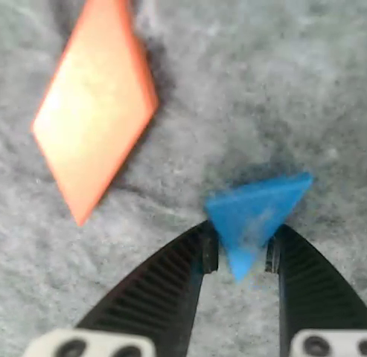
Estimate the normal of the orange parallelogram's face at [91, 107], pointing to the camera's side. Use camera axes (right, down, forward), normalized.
x=-0.22, y=0.46, z=-0.86

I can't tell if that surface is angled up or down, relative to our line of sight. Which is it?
Down.

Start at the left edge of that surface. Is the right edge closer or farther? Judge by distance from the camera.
Closer.

